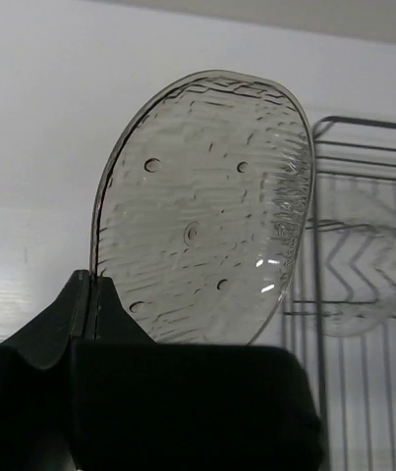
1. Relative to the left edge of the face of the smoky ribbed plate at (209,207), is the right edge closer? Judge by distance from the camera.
No.
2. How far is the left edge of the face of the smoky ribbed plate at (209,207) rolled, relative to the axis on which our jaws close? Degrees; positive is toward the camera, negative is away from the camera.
27
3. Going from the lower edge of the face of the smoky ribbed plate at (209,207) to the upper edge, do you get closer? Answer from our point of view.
Yes.
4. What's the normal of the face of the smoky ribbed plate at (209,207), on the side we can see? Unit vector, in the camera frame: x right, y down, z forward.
(0.62, 0.24, -0.74)
